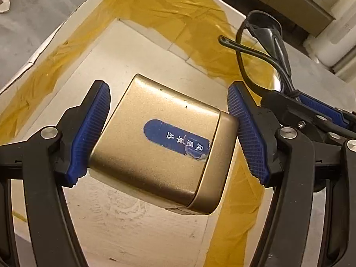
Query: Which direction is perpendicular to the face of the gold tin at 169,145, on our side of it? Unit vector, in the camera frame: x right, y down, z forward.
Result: (0.24, -0.31, -0.92)
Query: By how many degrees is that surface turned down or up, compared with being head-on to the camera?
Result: 16° up
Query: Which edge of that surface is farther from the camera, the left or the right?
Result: right
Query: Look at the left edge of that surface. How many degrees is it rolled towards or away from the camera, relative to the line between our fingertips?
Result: 11° towards
